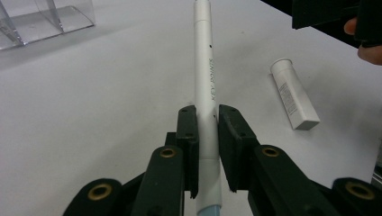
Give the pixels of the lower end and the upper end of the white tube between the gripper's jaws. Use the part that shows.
(211,211) and (200,0)
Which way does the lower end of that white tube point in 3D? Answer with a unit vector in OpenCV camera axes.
[0.02, 0.94, -0.34]
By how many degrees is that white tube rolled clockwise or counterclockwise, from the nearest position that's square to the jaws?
2 degrees CCW
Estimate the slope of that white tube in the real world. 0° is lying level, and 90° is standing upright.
19 degrees
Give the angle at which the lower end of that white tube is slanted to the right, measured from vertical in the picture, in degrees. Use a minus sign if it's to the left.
3
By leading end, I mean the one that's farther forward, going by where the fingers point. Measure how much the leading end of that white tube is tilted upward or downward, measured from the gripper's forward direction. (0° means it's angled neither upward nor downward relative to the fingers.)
53 degrees up
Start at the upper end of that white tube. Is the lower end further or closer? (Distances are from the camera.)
Closer
